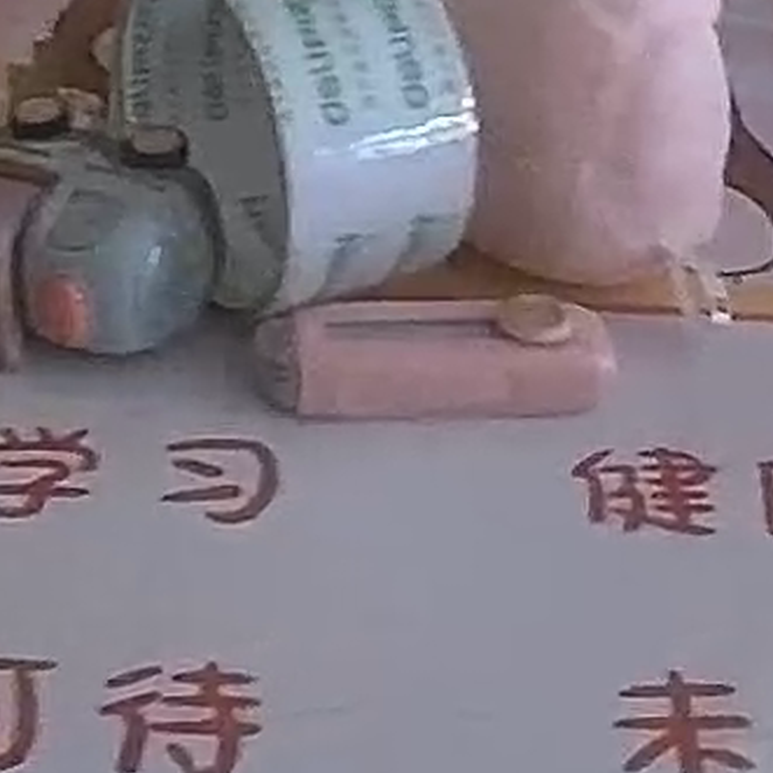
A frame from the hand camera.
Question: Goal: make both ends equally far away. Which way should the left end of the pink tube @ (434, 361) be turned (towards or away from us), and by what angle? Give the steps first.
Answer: Ends: left (253, 362); right (615, 361)
Axis, right to left (right, down, forward): [-0.99, 0.01, -0.13]
Result: Turn it away from us by 9 degrees.

